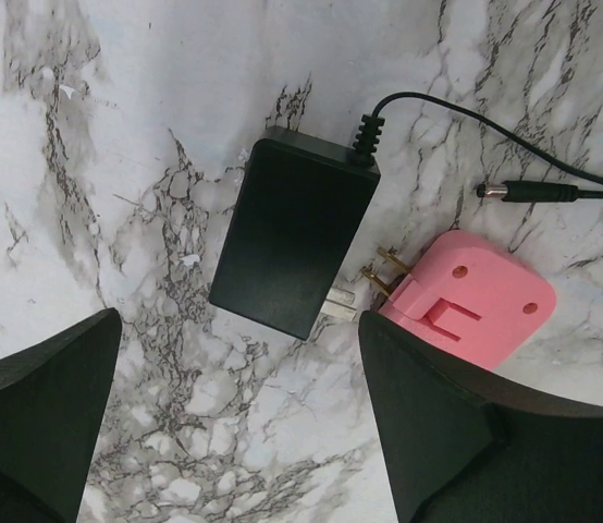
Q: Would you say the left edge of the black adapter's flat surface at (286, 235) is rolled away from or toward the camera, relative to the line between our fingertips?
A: Away from the camera
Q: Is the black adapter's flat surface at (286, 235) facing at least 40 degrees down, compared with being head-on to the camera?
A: No
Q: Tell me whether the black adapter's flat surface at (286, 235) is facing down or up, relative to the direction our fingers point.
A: Up
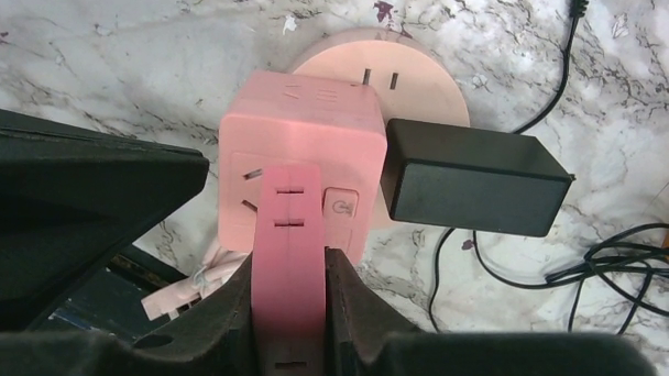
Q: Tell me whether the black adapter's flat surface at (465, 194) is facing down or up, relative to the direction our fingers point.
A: Up
